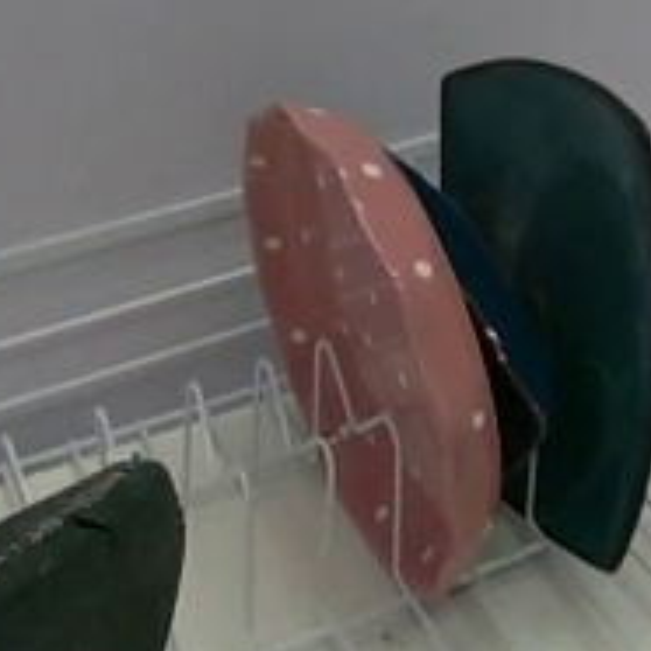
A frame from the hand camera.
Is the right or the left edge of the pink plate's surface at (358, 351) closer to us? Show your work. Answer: Normal (right, down, forward): x=-0.92, y=0.29, z=-0.25
Result: right
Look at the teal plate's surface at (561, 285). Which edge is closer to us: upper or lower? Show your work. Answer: Normal (right, down, forward): x=-0.96, y=0.10, z=-0.28
Result: upper
